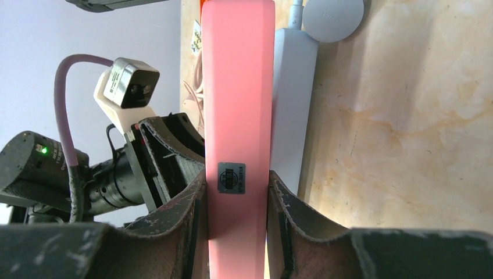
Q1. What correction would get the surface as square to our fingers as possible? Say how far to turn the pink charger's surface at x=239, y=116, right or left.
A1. turn it 1 degree right

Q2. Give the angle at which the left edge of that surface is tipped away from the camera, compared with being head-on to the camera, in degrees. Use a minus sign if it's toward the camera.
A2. 2

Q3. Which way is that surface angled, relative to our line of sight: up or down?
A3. down

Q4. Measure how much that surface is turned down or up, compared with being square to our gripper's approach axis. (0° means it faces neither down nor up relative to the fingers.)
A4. 35 degrees up

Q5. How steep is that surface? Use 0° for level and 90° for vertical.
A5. 64 degrees

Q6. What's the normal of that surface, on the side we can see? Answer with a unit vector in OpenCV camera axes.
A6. [-0.01, 0.25, -0.97]

